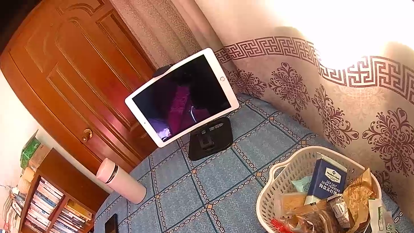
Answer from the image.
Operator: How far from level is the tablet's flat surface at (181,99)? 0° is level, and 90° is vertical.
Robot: 80 degrees
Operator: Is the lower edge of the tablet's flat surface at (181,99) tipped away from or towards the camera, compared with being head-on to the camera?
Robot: away from the camera
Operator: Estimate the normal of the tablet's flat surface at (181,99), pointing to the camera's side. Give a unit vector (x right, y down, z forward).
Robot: (0.03, 0.33, -0.94)
